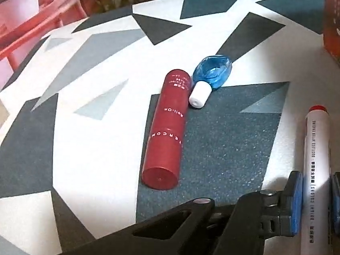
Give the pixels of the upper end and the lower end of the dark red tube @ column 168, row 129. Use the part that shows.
column 181, row 70 and column 158, row 189
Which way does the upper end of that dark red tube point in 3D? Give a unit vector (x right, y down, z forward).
(0.15, -0.70, 0.70)
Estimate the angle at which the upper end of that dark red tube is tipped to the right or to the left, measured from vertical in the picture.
right by 11 deg
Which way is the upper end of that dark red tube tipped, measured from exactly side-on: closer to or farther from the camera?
farther
